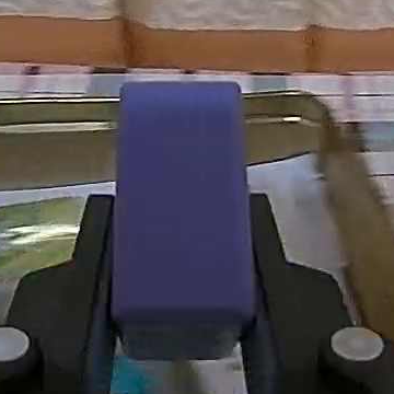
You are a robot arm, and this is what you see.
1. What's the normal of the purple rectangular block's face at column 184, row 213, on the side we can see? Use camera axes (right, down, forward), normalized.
x=0.06, y=-0.40, z=-0.92
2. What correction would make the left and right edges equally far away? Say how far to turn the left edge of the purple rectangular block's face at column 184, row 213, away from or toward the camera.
Turn it away from the camera by 3°
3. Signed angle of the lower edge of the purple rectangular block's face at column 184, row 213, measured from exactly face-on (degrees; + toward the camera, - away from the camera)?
22
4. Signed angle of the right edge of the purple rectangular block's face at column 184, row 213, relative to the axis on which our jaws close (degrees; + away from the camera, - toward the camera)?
1
